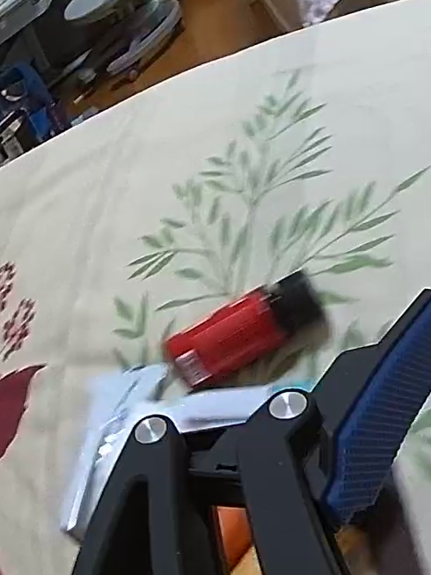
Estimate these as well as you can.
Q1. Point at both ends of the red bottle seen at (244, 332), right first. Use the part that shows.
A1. (314, 290) and (175, 373)

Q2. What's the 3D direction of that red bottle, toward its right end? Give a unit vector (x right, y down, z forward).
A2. (0.85, -0.47, -0.24)

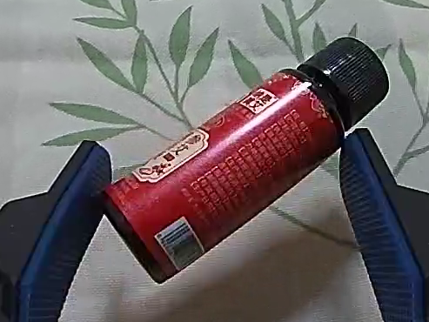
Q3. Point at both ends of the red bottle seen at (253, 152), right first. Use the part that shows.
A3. (377, 54) and (125, 244)

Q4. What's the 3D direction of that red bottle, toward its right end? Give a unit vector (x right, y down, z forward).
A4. (0.78, -0.57, 0.24)

